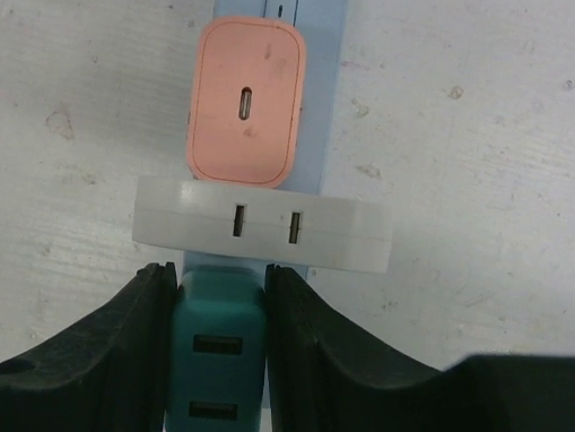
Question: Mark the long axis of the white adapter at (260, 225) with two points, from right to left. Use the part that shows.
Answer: (392, 240) and (133, 210)

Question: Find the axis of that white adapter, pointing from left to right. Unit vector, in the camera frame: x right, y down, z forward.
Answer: (0.99, 0.12, 0.11)

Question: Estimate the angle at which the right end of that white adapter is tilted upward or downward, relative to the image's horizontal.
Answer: downward by 7 degrees

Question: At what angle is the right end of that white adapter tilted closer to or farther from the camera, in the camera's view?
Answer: farther from the camera by 4 degrees

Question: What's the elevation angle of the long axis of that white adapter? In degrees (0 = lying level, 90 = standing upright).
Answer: 0 degrees

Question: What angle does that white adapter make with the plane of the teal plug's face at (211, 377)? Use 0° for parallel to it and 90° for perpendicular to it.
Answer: 1 degree

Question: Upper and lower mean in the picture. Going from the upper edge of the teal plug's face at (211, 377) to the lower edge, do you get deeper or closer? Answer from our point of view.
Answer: deeper

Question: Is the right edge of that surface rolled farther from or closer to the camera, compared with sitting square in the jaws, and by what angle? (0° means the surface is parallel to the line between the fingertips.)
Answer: closer to the camera by 1 degree

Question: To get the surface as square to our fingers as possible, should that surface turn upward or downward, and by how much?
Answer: turn it downward by 42 degrees

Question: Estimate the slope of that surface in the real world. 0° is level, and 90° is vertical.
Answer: 2 degrees

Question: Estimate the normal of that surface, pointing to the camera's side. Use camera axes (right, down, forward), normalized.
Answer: (0.11, 0.14, -0.98)

